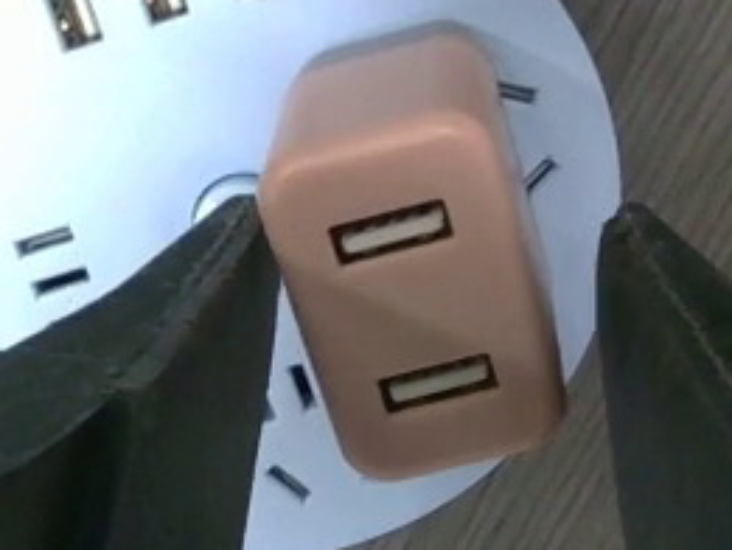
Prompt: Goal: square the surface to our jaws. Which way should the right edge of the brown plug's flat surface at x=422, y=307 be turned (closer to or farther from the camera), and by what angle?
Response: turn it closer to the camera by 1 degree

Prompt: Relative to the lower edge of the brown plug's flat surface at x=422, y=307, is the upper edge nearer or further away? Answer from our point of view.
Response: nearer

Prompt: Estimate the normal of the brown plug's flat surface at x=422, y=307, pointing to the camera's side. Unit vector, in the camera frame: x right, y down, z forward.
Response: (-0.05, 0.38, -0.92)

